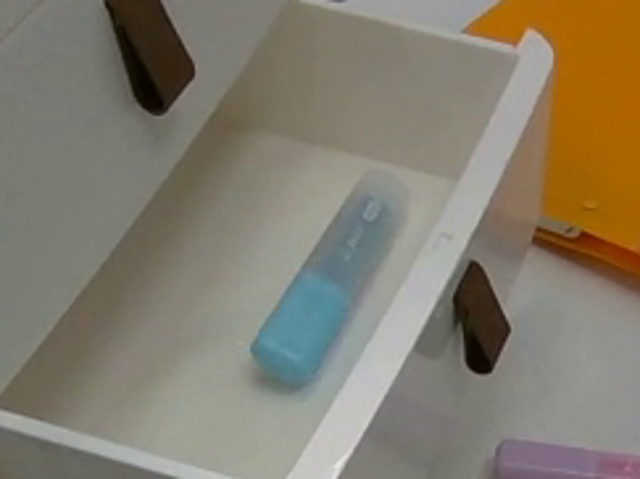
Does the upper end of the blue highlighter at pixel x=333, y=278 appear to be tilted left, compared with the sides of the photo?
no
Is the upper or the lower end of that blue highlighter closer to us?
lower
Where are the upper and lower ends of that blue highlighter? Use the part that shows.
x=394, y=176 and x=275, y=377
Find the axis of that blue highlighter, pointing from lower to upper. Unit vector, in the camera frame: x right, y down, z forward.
[0.39, -0.59, 0.70]
